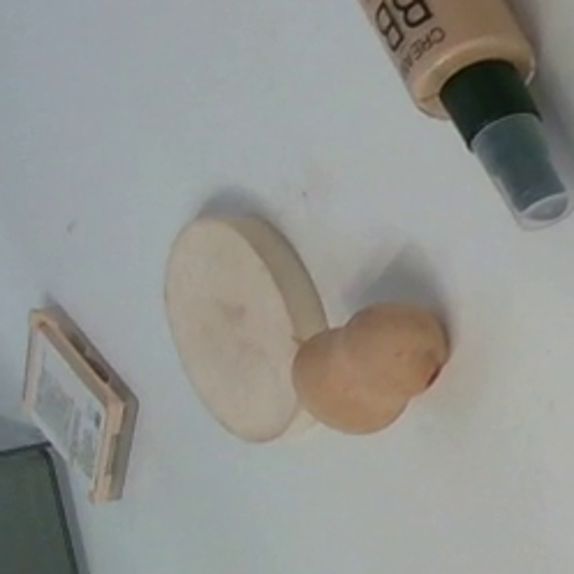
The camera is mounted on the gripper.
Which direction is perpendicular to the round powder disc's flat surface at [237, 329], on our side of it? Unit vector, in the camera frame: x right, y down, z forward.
x=-0.85, y=0.13, z=-0.51

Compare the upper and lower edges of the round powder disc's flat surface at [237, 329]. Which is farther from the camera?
lower

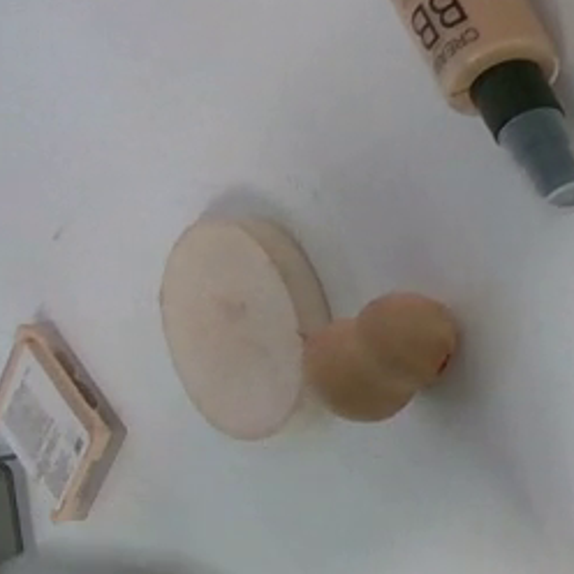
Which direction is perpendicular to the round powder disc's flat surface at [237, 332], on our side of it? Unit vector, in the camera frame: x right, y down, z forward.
x=-0.83, y=0.07, z=-0.56

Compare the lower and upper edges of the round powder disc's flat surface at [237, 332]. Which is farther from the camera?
lower

